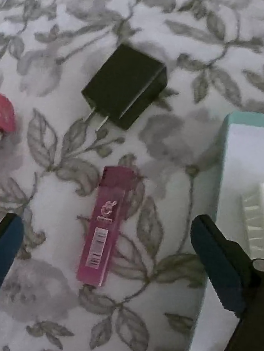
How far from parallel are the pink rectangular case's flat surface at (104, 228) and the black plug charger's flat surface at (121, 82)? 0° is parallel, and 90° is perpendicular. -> 9 degrees.
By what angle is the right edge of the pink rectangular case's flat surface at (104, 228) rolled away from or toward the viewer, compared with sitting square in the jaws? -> Toward the viewer by 7 degrees.
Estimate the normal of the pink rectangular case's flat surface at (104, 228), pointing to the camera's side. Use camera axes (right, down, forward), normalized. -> [-0.02, -0.18, -0.98]
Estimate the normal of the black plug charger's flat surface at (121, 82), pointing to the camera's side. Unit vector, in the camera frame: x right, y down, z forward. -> [-0.17, -0.15, -0.97]
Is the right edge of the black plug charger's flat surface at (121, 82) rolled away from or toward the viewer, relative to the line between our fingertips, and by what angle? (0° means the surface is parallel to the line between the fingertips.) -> Toward the viewer by 16 degrees.
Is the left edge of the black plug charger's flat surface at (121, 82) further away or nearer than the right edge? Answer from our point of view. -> Further away.
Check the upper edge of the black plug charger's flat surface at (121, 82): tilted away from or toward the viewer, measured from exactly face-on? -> Away from the viewer.
